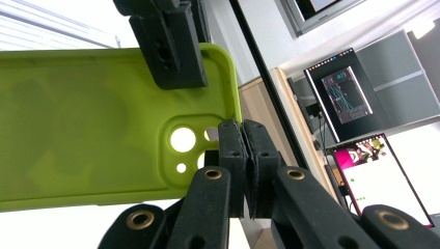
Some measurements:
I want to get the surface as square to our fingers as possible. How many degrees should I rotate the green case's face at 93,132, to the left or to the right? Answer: Turn it left by 5 deg.
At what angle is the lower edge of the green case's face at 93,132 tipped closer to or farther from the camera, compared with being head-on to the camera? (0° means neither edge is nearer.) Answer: Closer by 6 deg.
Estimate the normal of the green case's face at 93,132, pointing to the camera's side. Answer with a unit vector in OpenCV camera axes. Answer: x=0.08, y=-0.13, z=-0.99
